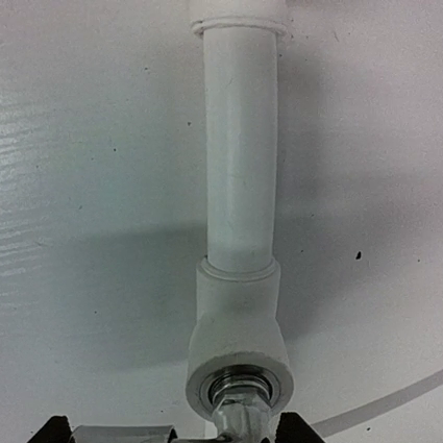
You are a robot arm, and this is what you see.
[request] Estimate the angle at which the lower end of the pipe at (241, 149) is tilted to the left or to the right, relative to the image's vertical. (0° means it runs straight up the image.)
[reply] 0 deg
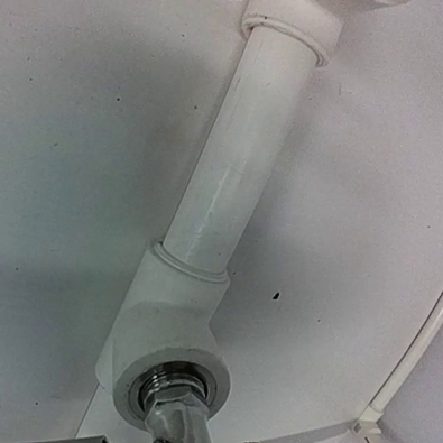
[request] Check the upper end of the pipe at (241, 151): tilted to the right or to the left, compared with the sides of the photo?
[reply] right
